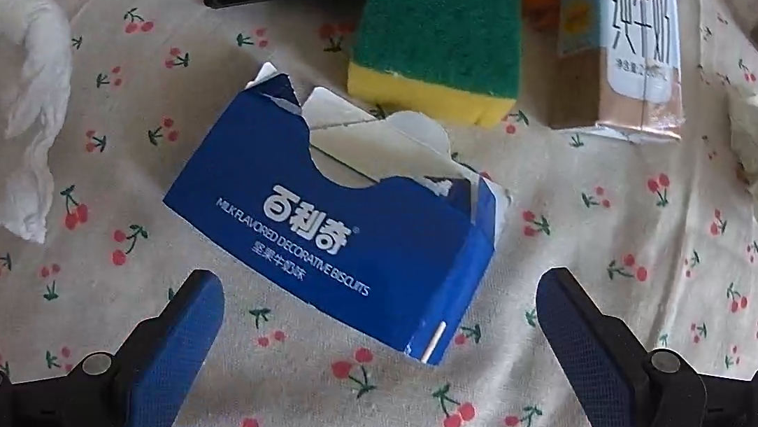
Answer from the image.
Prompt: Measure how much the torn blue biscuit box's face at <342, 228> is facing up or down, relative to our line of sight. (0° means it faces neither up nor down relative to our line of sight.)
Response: 10° up

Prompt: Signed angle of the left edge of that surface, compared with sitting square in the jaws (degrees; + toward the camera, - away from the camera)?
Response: 5

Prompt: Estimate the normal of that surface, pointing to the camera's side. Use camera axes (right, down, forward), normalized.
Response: (0.09, -0.21, -0.97)

